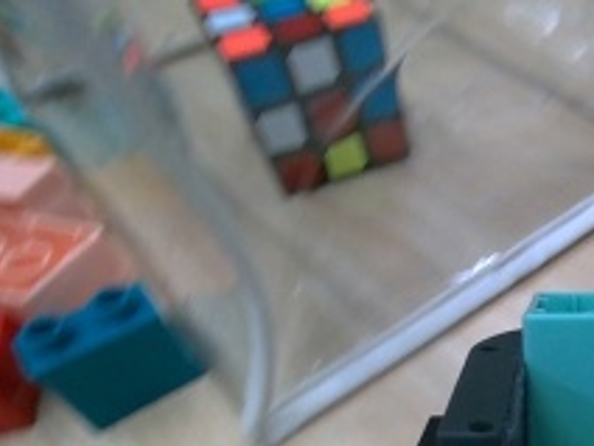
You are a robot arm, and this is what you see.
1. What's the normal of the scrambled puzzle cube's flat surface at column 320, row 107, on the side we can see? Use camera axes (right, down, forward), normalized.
[0.29, 0.51, -0.81]
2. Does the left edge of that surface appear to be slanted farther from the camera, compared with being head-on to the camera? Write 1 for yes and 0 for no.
0
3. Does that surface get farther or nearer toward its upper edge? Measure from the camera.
nearer
